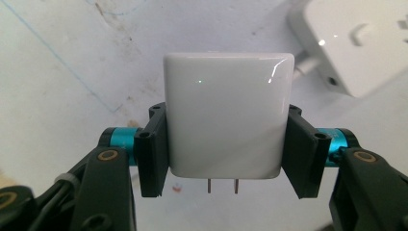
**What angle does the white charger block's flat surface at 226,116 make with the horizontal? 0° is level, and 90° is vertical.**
2 deg

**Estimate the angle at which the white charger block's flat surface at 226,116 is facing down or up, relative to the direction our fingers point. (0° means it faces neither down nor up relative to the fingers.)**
0 deg

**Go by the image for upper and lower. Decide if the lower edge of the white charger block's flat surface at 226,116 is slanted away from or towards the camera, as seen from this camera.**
away

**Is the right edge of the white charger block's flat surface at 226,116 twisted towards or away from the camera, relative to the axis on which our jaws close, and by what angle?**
2 deg towards

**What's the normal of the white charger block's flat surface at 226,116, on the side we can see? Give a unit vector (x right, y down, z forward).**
[-0.03, 0.30, -0.95]

